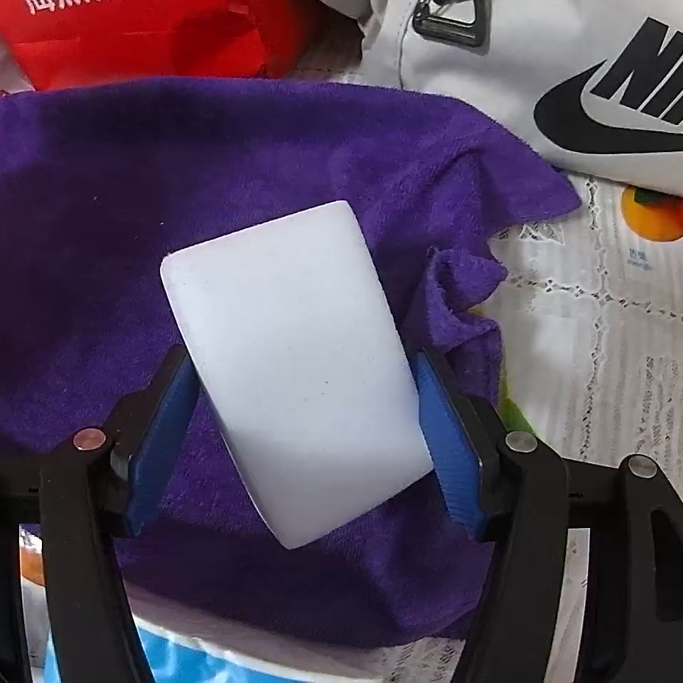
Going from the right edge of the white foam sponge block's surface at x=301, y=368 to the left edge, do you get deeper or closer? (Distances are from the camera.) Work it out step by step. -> Normal (right, down, forward): [0.26, 0.04, -0.96]
Result: Closer.
